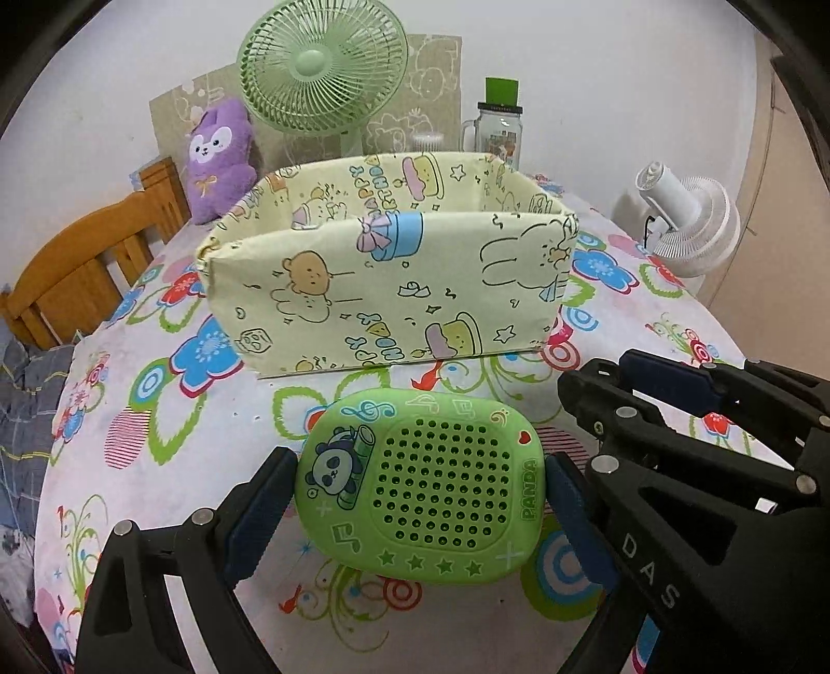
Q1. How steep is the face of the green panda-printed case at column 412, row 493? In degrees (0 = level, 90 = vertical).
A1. 4°

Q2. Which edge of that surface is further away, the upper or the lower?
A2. the upper edge

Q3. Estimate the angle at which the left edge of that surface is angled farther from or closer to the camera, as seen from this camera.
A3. farther from the camera by 2°

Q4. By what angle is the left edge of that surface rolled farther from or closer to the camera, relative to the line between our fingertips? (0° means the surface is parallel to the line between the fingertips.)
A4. farther from the camera by 2°

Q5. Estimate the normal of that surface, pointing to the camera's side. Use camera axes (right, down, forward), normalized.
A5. x=-0.02, y=-0.66, z=-0.75

